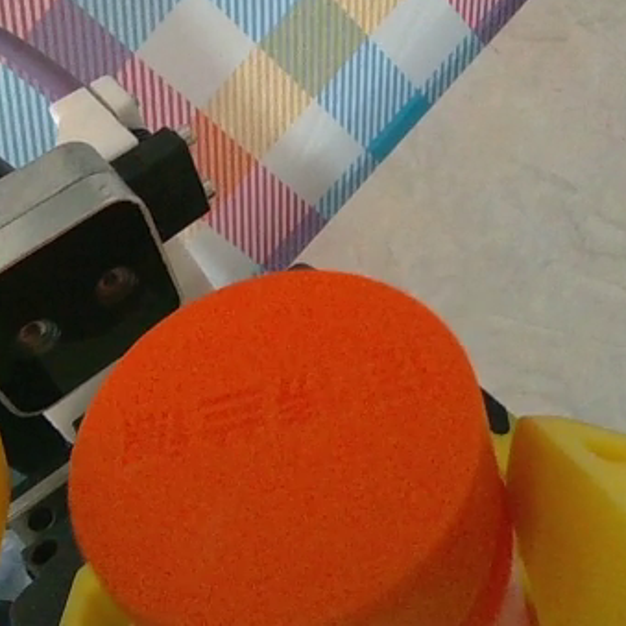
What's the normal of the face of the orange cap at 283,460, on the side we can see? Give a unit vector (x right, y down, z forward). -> (-0.15, -0.64, -0.76)
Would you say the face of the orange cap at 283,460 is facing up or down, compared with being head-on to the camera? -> Up
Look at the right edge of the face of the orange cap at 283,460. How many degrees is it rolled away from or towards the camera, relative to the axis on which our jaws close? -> Towards by 12°
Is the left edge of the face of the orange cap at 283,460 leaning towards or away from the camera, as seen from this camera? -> Away
